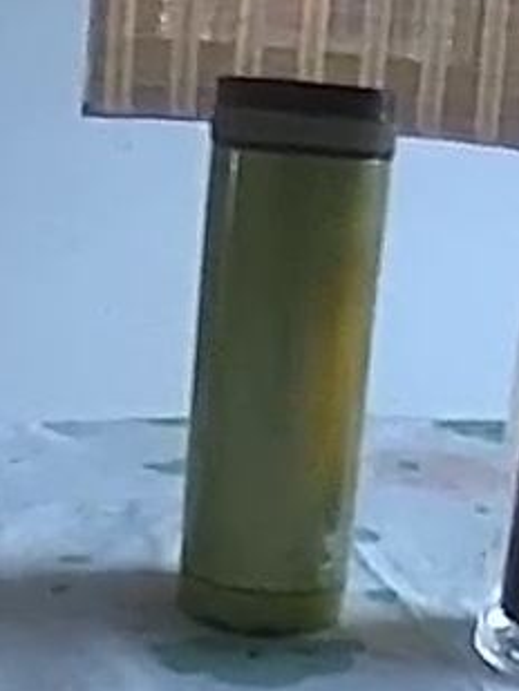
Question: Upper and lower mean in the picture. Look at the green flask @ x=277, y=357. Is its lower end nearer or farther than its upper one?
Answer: Farther.

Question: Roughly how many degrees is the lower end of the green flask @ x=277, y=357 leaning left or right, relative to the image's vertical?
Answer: 7° left.

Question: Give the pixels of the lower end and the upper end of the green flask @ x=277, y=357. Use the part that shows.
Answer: x=244, y=635 and x=313, y=81

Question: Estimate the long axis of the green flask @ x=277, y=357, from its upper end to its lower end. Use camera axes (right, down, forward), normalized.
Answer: [-0.11, 0.98, 0.16]

